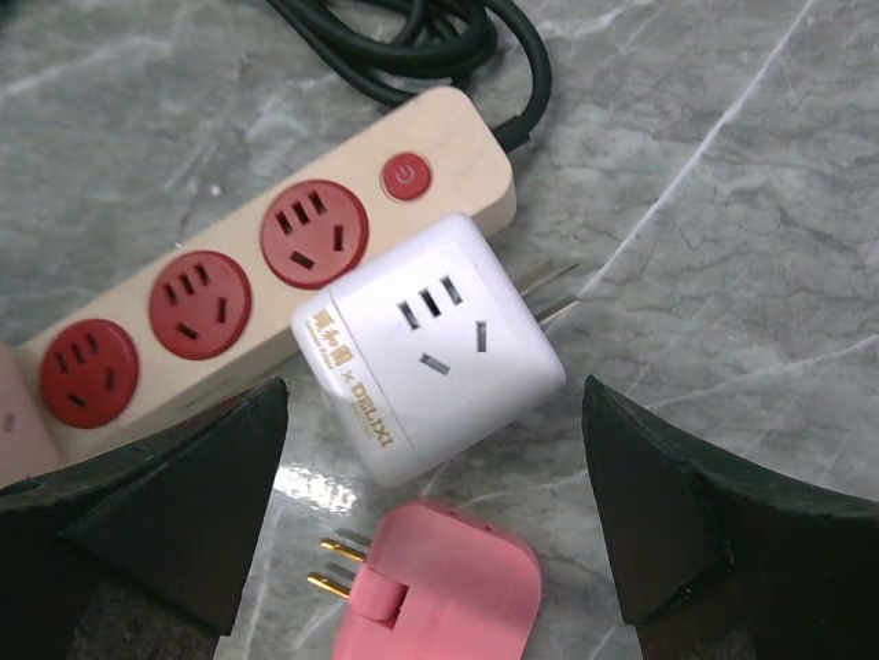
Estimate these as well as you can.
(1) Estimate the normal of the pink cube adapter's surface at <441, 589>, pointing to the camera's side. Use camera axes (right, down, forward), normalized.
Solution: (-0.19, -0.15, -0.97)
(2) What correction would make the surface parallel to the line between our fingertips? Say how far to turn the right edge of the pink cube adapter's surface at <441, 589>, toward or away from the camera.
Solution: Turn it 9 degrees away from the camera.
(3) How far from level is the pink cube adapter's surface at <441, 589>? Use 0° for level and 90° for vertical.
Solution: 3 degrees.
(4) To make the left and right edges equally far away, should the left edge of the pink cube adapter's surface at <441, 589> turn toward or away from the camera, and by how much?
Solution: Turn it 11 degrees toward the camera.
